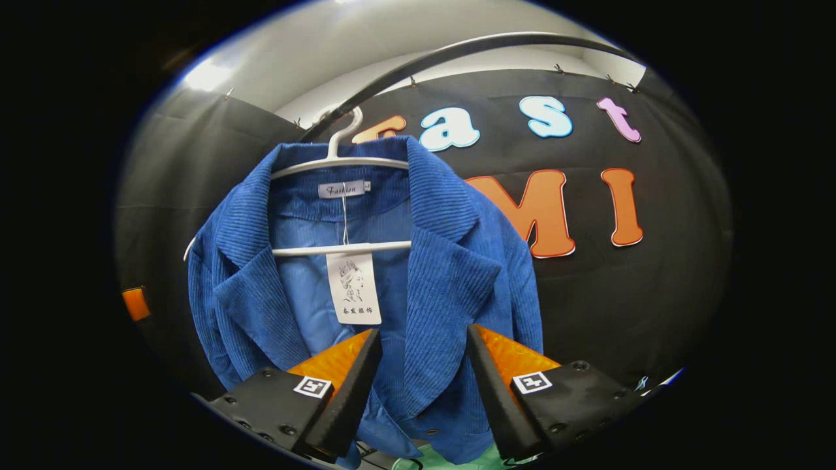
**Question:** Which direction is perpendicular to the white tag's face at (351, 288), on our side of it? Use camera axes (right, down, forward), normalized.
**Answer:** [0.05, -0.06, -1.00]

